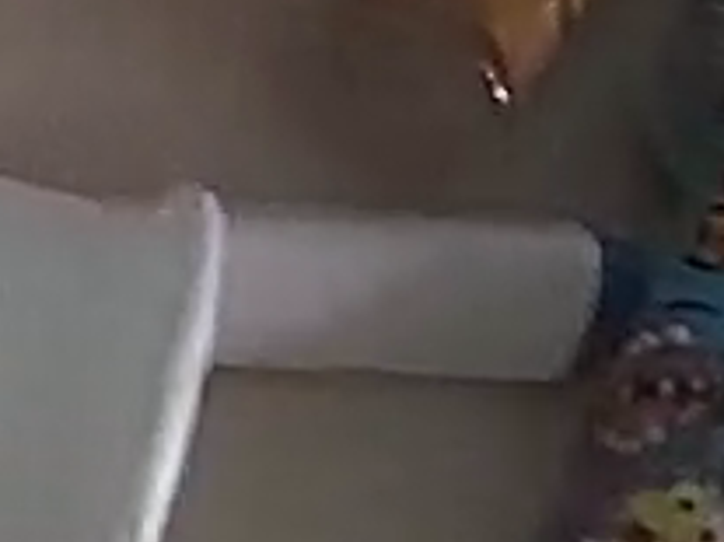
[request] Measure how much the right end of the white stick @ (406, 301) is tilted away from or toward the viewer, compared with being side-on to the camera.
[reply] Away by 17 degrees.
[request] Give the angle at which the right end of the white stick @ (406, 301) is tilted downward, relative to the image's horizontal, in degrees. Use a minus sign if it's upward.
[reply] 5
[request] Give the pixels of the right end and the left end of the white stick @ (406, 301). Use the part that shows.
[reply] (595, 316) and (216, 285)
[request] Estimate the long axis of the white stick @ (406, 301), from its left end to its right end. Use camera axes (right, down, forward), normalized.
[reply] [0.96, 0.08, 0.27]
